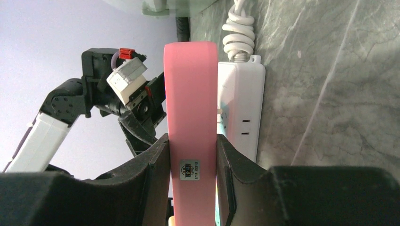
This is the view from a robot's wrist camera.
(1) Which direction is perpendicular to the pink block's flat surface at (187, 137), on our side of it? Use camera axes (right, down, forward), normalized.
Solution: [0.02, 0.32, -0.95]
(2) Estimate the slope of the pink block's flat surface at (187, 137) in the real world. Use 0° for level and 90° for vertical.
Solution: 81 degrees.
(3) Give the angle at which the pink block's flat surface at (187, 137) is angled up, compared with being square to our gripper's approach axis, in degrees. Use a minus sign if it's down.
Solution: 31
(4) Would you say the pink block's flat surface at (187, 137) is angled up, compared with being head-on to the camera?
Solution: No.
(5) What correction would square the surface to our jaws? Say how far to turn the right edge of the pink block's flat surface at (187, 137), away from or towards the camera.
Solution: Turn it 2 degrees towards the camera.
